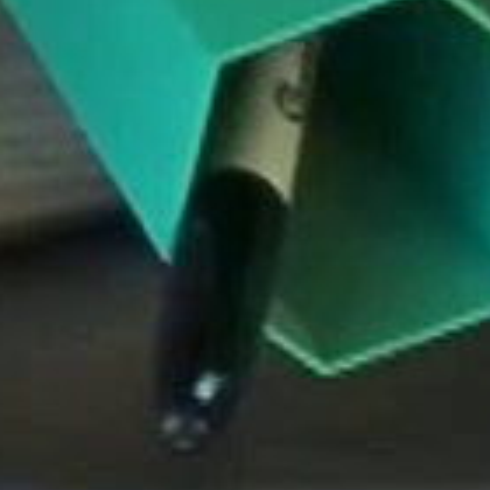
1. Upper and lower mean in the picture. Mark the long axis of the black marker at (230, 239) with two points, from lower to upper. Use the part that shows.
(183, 452) and (277, 31)
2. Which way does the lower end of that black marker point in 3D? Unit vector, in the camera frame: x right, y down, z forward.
(-0.17, 0.70, -0.70)
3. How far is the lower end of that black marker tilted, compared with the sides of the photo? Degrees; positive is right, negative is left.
-13
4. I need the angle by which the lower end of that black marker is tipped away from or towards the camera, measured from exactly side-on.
Towards the camera by 44 degrees.
